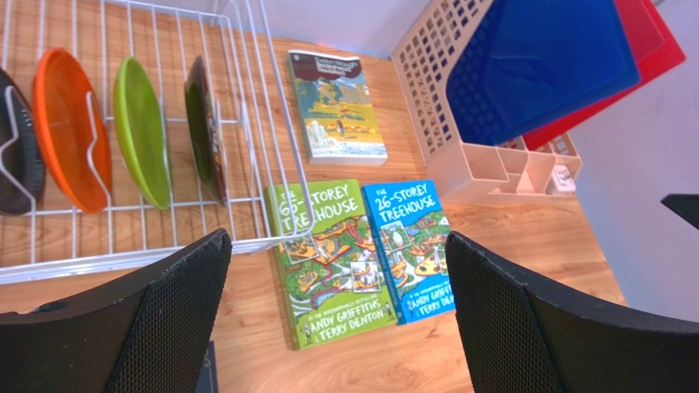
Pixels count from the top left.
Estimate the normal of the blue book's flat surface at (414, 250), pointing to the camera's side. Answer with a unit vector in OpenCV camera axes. (0.44, -0.41, -0.80)
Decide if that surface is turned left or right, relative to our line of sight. right
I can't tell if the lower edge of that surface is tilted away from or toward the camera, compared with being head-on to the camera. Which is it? toward
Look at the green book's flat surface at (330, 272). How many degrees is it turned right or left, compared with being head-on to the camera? right by 24 deg
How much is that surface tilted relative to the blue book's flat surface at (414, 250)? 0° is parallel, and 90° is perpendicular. 1 deg
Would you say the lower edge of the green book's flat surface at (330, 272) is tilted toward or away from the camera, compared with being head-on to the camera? toward
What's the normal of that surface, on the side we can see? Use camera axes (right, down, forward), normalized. (0.44, -0.40, -0.80)
